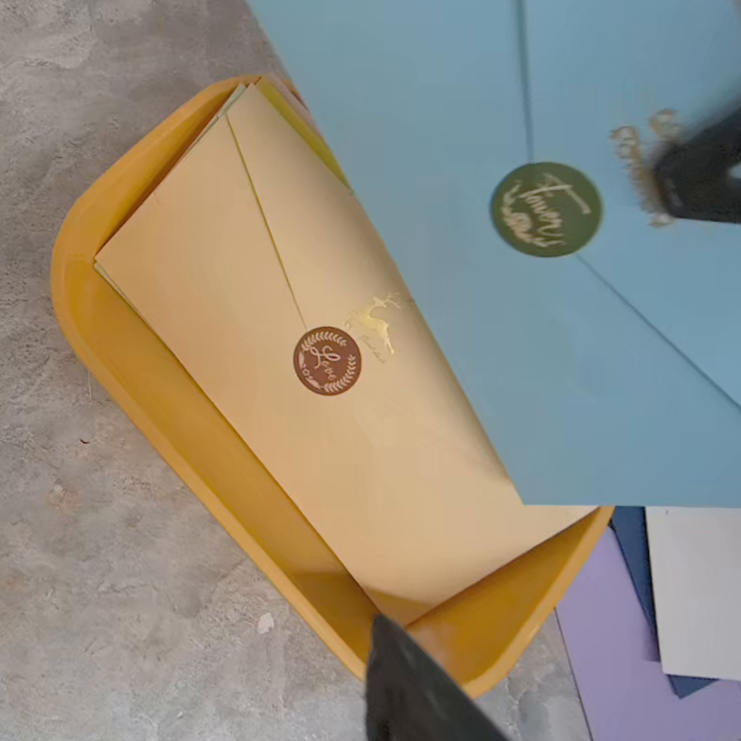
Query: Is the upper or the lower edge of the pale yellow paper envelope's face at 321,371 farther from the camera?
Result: Lower.
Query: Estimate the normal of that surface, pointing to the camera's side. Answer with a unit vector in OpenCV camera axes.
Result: [-0.01, 0.30, -0.95]
